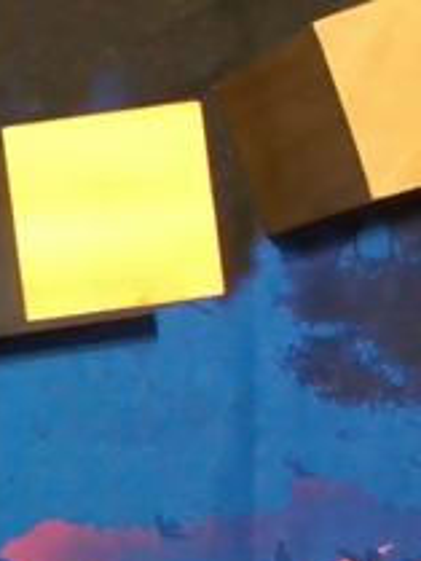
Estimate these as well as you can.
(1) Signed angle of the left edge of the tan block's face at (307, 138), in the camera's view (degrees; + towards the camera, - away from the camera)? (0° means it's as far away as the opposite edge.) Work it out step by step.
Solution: Normal (right, down, forward): (-0.84, 0.31, -0.45)
Result: -57
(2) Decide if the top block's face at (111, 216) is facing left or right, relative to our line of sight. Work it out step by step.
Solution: Normal (right, down, forward): (0.45, -0.14, -0.88)
Result: Right.
